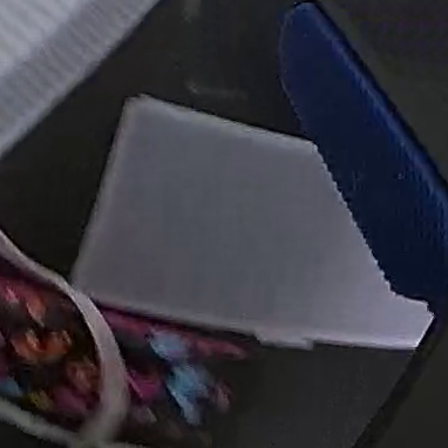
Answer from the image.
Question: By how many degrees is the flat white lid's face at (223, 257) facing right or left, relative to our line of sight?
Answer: Right by 25 degrees

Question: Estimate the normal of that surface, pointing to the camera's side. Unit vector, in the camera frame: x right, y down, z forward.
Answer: (0.43, -0.02, -0.90)

